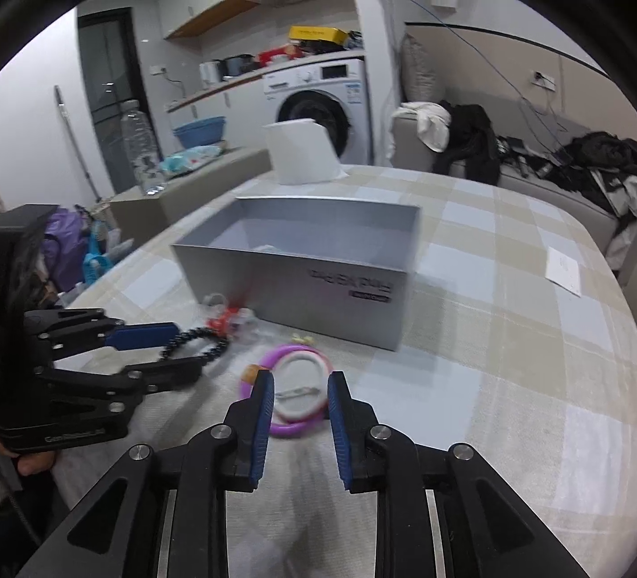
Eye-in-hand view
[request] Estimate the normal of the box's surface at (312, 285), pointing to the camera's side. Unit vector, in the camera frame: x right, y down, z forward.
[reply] x=-0.38, y=0.60, z=-0.70
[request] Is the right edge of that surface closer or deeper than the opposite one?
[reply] Closer.
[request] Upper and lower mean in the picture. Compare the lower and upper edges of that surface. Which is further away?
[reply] Lower.
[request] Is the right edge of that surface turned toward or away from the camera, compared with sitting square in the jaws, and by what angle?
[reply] Toward by 25°.
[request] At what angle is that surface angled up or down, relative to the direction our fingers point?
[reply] Down by 31°.
